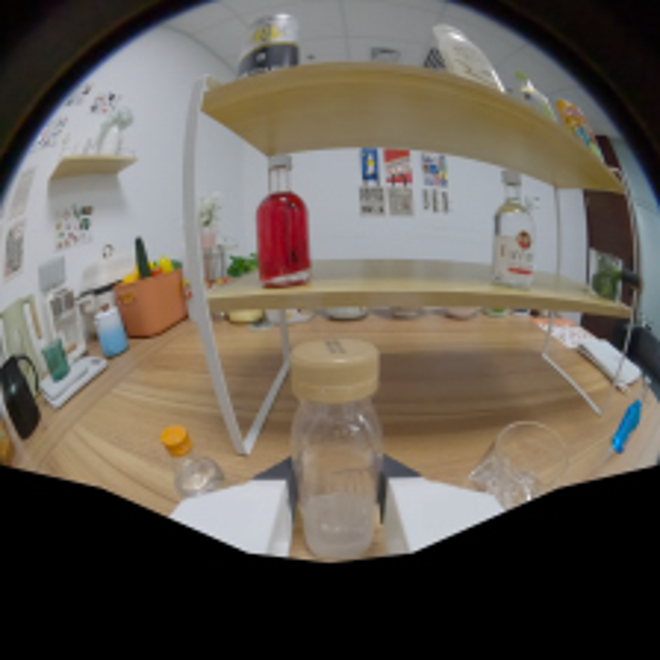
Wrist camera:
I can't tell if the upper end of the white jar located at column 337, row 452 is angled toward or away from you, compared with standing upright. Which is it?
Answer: Away from me.
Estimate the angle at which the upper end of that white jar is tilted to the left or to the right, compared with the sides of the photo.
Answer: To the left by 2°.
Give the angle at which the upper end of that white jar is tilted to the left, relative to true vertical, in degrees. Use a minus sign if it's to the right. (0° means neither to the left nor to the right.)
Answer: 0
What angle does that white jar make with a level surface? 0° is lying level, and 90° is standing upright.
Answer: 72°.
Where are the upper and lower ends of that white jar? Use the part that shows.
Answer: column 333, row 341 and column 341, row 558
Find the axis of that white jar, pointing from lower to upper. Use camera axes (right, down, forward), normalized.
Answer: (-0.04, -1.00, -0.06)
